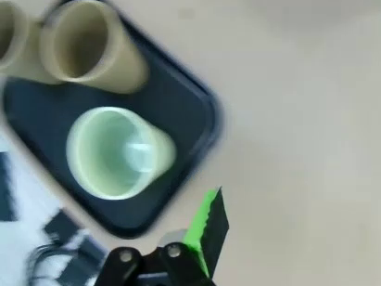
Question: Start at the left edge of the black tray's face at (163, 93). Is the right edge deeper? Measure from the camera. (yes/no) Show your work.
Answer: Normal (right, down, forward): x=-0.14, y=0.00, z=-0.99
Result: No.

